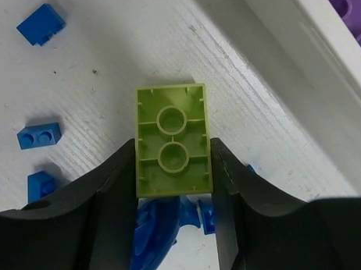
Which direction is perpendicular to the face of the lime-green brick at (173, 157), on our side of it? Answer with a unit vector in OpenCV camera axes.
[0.00, -0.09, -1.00]
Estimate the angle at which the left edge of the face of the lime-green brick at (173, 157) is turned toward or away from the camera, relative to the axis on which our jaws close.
2° toward
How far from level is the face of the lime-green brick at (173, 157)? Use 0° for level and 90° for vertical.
26°
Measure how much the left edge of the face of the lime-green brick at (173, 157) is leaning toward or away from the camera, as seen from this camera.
1° away
